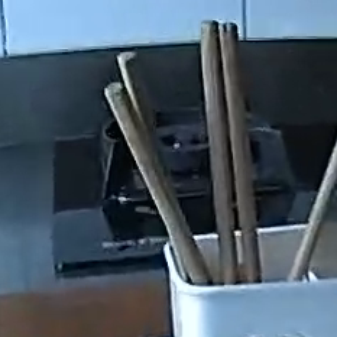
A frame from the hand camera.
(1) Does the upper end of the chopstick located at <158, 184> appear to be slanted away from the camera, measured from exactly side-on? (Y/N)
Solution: N
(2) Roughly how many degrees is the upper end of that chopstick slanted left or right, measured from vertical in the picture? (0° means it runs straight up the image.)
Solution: left by 24°
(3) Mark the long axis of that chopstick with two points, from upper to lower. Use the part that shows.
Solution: <113, 82> and <203, 286>
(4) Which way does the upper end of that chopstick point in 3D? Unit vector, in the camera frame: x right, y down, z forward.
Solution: (-0.33, -0.77, -0.54)
